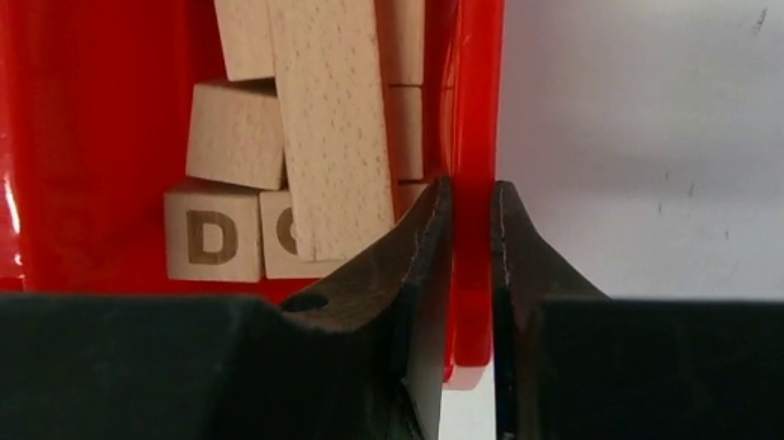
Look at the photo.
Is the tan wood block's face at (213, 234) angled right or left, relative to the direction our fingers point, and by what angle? Left by 5 degrees.
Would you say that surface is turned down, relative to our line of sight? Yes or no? Yes.
